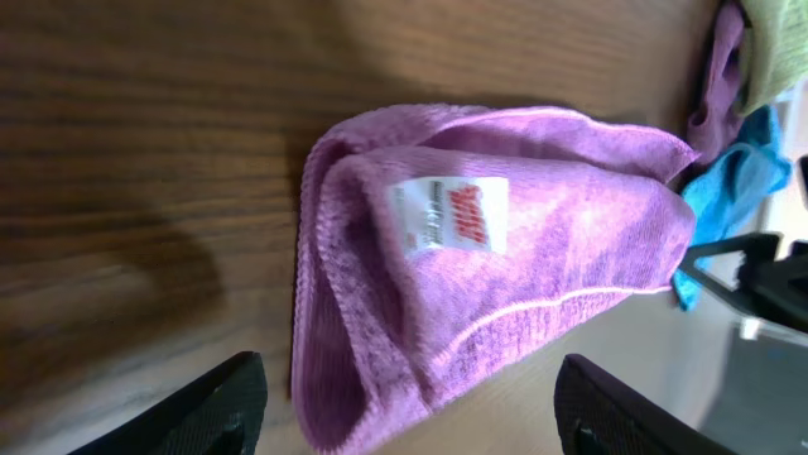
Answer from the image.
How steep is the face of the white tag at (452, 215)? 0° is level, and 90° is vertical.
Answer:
42 degrees.
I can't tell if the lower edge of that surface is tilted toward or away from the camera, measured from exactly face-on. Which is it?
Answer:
Away.
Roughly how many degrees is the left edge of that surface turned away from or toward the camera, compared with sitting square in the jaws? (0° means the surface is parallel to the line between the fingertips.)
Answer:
Toward by 2 degrees.
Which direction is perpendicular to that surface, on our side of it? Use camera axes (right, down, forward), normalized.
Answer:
[0.02, 0.24, -0.97]
